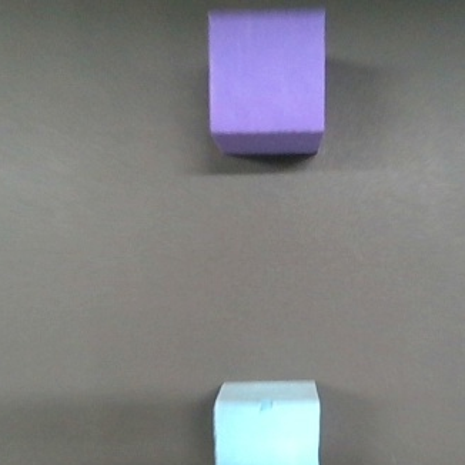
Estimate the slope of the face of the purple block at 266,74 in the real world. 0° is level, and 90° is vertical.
4°
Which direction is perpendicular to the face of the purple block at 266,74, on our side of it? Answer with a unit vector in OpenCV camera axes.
x=-0.04, y=0.00, z=-1.00
